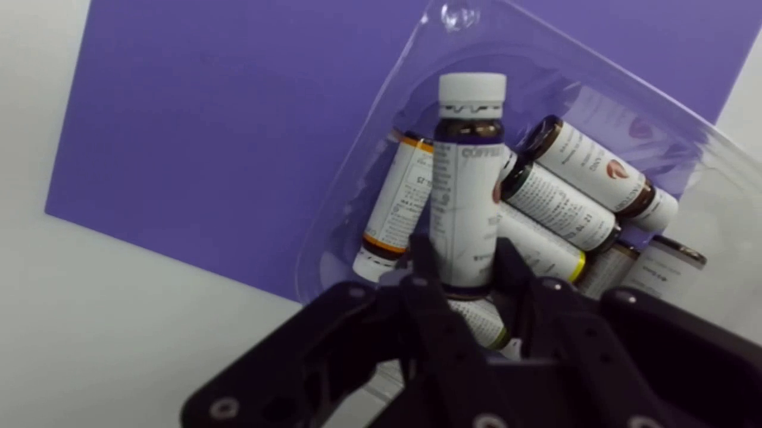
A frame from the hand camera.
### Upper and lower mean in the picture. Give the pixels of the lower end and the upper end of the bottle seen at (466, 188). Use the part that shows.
(460, 299) and (472, 72)

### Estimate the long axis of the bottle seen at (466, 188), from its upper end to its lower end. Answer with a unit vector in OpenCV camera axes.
[-0.01, 0.98, 0.21]

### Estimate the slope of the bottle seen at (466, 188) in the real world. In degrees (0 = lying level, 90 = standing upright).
2°

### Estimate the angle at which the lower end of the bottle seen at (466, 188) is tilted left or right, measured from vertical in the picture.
left by 3°

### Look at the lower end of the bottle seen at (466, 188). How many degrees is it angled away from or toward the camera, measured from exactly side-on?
away by 9°

